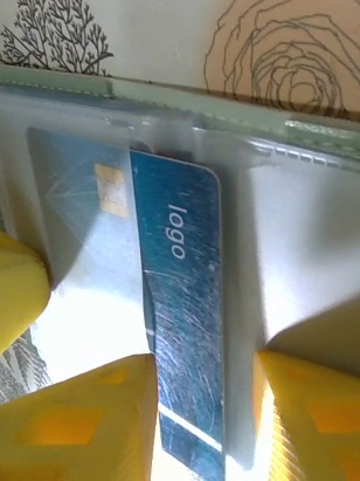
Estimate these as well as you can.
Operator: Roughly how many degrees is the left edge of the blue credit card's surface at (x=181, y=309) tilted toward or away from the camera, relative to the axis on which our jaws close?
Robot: away from the camera by 35 deg
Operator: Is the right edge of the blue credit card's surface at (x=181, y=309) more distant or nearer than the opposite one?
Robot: nearer
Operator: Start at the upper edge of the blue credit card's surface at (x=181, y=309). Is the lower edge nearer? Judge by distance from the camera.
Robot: no
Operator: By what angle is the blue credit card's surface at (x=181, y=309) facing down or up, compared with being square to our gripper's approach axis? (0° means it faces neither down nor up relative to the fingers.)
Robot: down by 1 deg
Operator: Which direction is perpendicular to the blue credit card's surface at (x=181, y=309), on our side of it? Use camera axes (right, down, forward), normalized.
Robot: (-0.60, 0.44, -0.67)
